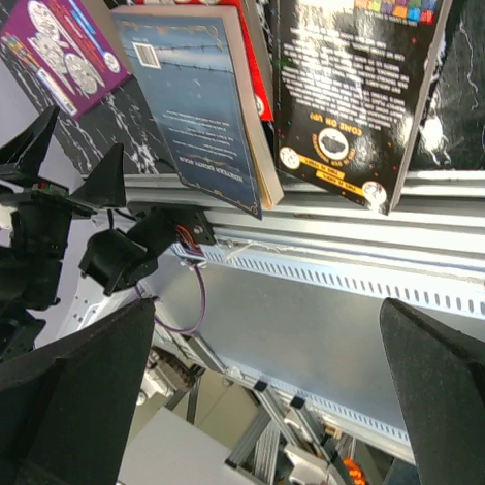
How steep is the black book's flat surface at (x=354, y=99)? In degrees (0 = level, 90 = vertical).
2 deg
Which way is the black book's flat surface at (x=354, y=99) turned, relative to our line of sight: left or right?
Left
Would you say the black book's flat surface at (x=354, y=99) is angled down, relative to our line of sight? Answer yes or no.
Yes
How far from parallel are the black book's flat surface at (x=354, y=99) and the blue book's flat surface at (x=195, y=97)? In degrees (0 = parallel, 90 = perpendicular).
4 deg
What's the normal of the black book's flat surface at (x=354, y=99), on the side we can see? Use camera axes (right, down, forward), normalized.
(-0.62, 0.61, -0.50)
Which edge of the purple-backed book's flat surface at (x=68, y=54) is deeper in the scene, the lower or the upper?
Lower
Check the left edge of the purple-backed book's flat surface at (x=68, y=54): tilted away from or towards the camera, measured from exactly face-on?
Away
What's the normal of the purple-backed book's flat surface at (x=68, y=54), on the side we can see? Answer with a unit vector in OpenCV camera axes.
(-0.54, 0.69, -0.49)
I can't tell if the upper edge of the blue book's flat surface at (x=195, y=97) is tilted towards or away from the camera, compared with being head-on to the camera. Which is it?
Towards
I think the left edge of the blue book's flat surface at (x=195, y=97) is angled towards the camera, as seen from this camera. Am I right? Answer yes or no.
No
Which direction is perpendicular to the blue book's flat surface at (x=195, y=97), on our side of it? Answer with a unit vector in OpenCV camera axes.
(-0.60, 0.66, -0.46)
